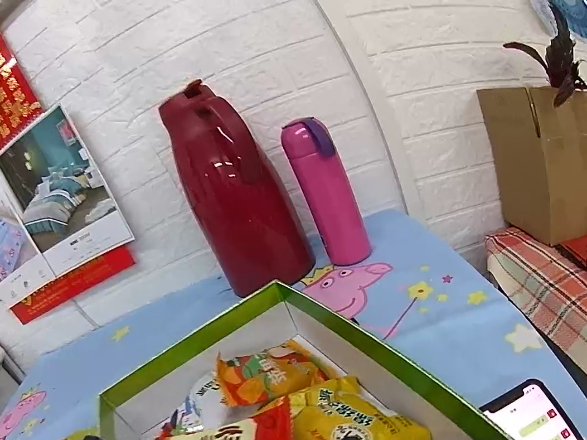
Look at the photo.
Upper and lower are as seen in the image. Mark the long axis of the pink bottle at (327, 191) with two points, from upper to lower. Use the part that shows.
(296, 120) and (352, 264)
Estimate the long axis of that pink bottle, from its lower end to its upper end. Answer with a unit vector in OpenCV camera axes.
x=-0.36, y=-0.87, z=-0.33
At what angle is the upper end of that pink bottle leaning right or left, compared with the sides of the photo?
21 degrees left
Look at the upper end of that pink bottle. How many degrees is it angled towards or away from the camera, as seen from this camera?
17 degrees towards the camera
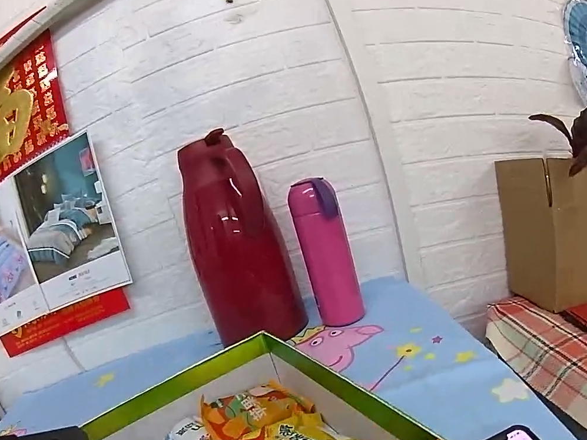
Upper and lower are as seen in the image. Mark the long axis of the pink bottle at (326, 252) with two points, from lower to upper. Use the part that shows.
(346, 325) and (304, 180)
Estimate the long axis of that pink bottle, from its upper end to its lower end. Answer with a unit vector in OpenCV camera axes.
x=0.29, y=0.95, z=0.14
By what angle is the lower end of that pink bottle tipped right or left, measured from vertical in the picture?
16 degrees right
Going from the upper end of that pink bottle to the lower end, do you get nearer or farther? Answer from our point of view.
farther
